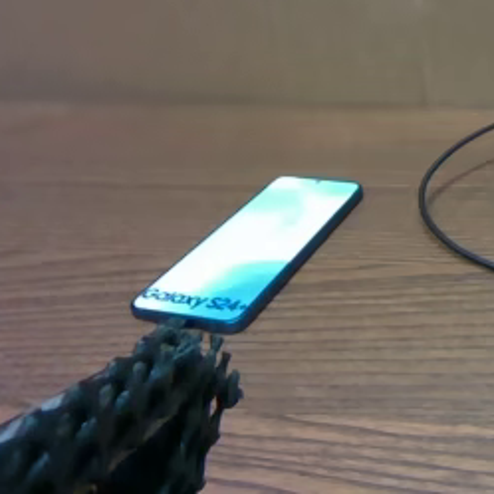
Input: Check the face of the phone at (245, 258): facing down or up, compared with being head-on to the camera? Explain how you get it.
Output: Normal (right, down, forward): [-0.25, -0.82, -0.52]
Result: Up
